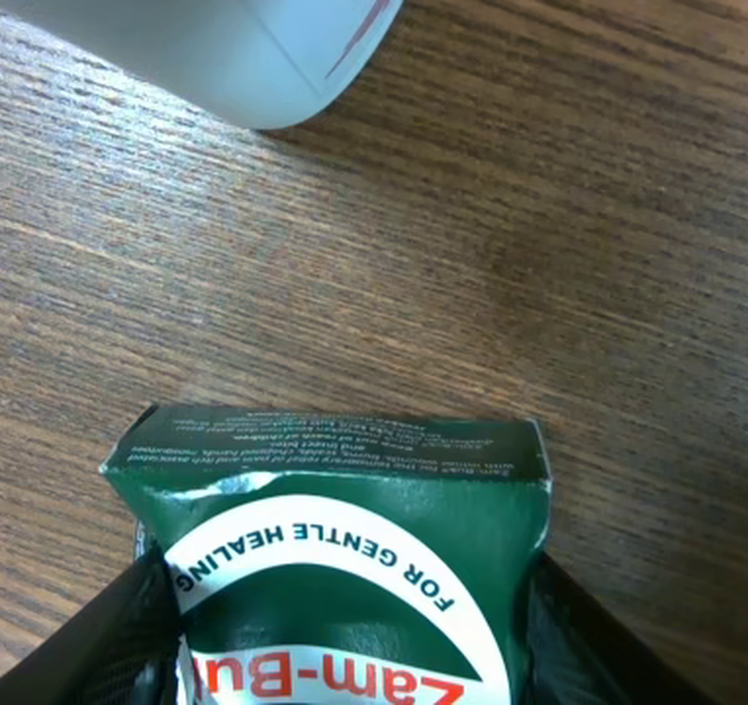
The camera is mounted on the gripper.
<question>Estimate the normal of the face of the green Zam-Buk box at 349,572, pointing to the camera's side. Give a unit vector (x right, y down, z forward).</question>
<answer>x=-0.07, y=0.14, z=-0.99</answer>
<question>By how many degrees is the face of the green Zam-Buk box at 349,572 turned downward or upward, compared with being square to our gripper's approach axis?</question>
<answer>Up by 18°.</answer>
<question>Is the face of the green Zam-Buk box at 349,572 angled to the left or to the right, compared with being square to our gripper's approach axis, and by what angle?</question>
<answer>Left by 6°.</answer>
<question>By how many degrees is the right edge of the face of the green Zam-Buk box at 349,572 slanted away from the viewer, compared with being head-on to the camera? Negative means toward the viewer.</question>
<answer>-7</answer>
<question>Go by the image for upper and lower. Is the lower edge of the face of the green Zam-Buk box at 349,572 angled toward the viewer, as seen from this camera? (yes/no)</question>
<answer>No.</answer>
